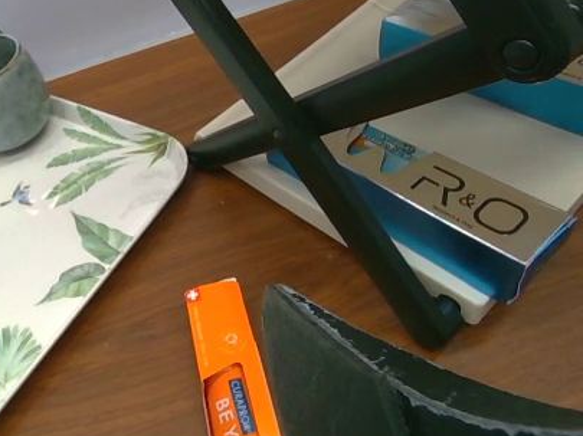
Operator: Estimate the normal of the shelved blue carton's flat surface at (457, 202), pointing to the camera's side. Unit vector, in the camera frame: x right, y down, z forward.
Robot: [-0.01, -0.64, -0.77]
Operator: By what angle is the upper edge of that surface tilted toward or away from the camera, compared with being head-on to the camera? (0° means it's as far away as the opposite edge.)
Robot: Away by 42°.
